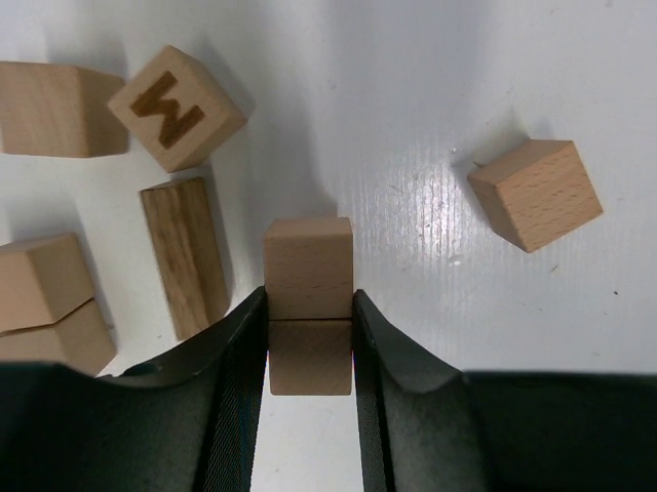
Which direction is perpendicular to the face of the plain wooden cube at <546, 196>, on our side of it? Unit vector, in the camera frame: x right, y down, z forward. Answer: (-0.01, 0.27, -0.96)
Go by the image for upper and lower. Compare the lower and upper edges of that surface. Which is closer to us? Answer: upper
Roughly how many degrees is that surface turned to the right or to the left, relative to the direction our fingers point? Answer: 0°
